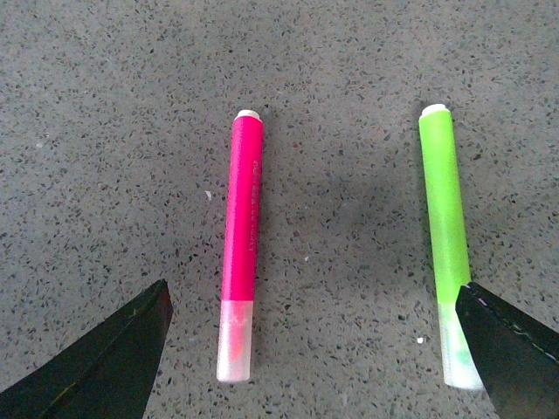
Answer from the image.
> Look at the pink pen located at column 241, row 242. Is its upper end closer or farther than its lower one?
farther
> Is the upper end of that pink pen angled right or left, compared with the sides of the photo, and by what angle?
4° right
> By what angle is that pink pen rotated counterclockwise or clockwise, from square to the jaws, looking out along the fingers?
2° clockwise
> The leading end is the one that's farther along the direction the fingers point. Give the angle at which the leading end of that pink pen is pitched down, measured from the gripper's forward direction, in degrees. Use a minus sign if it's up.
-48
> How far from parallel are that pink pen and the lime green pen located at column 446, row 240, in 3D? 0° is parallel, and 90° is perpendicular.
1°
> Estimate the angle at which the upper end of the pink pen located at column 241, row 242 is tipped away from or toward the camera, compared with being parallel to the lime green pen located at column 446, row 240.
0°
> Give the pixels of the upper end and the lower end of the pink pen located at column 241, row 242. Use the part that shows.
column 250, row 110 and column 232, row 381
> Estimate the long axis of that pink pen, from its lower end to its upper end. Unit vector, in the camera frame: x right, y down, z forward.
(0.04, -0.97, 0.22)
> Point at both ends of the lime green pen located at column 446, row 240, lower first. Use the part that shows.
column 455, row 387 and column 437, row 104
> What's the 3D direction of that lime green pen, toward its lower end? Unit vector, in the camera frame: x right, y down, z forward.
(-0.03, 0.98, -0.22)
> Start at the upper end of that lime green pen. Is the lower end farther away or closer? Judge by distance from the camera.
closer
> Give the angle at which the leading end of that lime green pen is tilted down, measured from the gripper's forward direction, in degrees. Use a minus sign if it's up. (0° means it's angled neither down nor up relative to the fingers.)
-48
